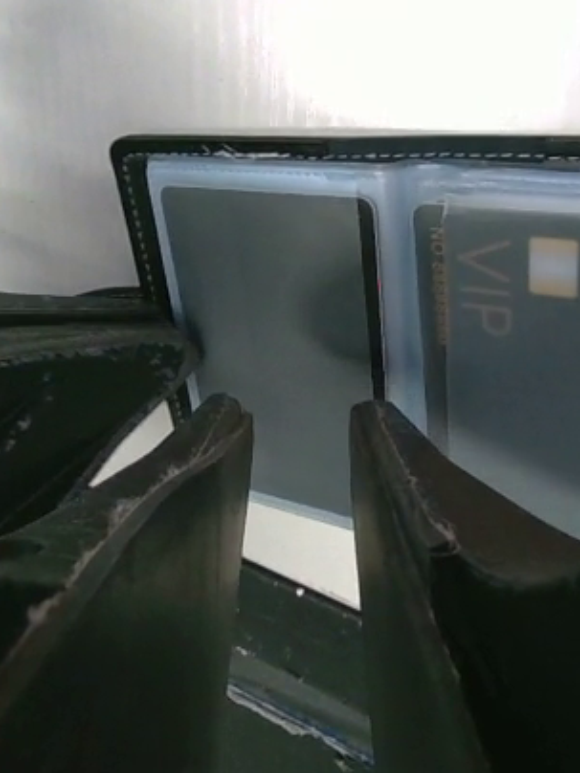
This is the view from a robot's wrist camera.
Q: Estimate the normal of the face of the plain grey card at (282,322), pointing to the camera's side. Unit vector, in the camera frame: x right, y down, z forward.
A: [-0.45, 0.53, -0.72]
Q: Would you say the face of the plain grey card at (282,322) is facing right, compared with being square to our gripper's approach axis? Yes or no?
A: No
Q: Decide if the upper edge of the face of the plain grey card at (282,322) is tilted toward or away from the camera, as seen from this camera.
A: Toward
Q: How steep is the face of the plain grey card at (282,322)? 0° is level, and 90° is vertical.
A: 2°
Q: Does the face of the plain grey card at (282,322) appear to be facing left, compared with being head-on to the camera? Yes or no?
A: Yes
